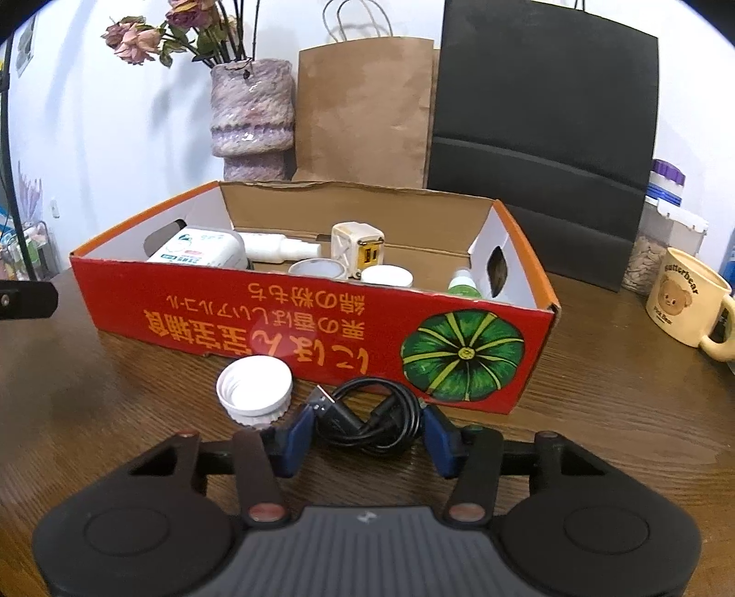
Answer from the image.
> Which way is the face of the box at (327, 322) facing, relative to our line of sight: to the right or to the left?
left
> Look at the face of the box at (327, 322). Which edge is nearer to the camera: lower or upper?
upper
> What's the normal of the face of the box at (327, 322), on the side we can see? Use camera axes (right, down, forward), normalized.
x=-0.21, y=0.52, z=-0.83
